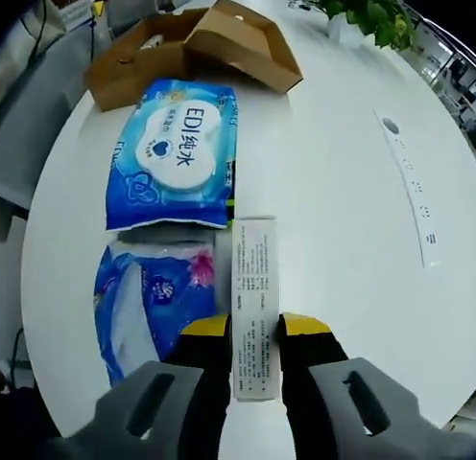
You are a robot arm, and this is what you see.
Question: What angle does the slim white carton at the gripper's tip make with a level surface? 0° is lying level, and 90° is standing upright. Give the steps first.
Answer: Ends: upper x=255, y=217; lower x=257, y=401
Axis, lower to upper (right, down, forward): x=0.03, y=-0.88, z=0.48
Up: x=0.04, y=-0.28, z=-0.96
Result: 12 deg

